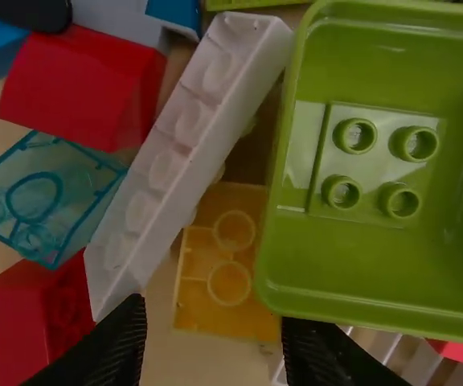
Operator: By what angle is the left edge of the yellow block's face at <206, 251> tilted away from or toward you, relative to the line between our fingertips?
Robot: 4° away from me
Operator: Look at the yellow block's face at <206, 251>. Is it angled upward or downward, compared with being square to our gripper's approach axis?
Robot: upward
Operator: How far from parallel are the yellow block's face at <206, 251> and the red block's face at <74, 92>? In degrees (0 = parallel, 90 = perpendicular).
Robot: 14°
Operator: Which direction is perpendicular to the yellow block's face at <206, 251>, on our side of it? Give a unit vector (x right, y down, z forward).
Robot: x=-0.01, y=-0.14, z=-0.99
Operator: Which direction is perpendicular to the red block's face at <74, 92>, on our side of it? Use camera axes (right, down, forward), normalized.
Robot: x=-0.03, y=0.11, z=-0.99
